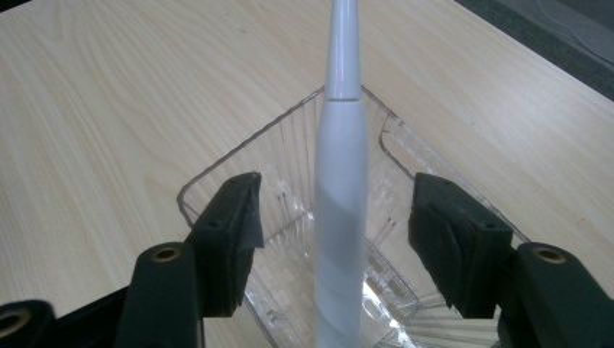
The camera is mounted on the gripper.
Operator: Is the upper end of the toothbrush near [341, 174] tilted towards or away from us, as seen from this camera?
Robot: towards
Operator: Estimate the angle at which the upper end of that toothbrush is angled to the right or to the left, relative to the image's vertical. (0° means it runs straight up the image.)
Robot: right by 1 deg
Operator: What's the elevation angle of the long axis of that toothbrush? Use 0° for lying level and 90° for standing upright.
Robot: 37 deg
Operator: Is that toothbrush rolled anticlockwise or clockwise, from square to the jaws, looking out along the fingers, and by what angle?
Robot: 0 deg
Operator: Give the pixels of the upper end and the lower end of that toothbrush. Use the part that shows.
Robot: [344, 0] and [337, 347]
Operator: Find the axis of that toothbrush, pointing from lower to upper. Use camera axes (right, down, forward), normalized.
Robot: (0.00, -0.98, -0.19)
